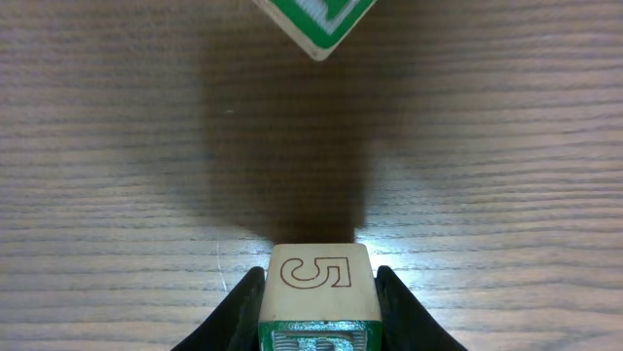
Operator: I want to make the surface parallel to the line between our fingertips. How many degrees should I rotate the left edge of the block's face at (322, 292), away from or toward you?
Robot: turn it 5 degrees toward me
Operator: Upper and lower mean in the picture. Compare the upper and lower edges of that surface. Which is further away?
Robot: the upper edge
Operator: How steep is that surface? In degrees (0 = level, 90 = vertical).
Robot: 82 degrees
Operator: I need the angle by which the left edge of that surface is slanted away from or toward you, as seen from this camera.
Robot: 5 degrees away from me
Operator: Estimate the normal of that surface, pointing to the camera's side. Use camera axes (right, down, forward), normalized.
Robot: (-0.08, -0.91, -0.42)
